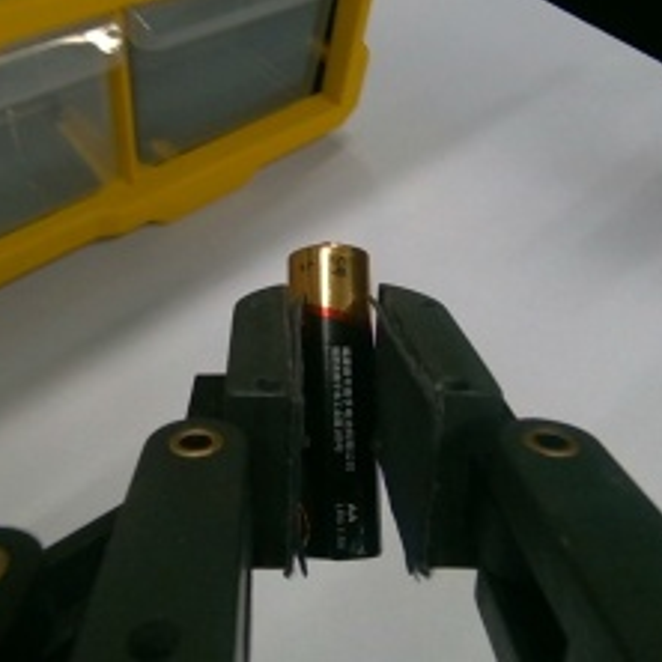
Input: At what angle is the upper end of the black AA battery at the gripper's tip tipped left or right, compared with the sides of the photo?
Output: Left by 2°.
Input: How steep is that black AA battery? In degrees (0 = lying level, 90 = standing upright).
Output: 21°.
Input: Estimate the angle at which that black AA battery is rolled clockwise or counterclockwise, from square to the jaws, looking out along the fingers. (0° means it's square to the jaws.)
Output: 0°.
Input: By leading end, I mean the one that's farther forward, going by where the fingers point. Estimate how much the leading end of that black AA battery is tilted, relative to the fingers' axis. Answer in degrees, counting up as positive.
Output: 57
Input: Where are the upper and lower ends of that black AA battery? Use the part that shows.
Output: (x=332, y=245) and (x=343, y=559)
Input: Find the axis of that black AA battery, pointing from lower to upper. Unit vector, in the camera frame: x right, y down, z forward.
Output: [-0.03, -0.97, 0.23]
